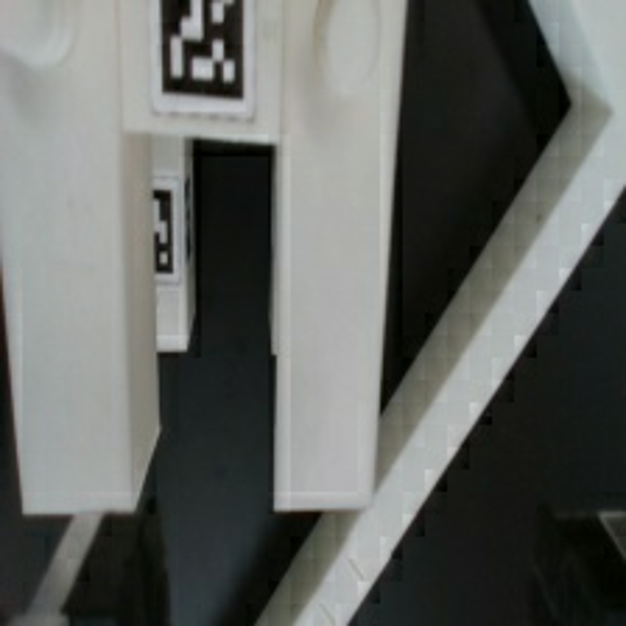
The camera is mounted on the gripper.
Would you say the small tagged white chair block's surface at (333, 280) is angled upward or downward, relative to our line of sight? Down
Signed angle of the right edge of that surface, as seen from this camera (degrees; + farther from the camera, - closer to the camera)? 7
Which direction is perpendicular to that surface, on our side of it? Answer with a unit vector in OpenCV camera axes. x=0.07, y=0.30, z=-0.95
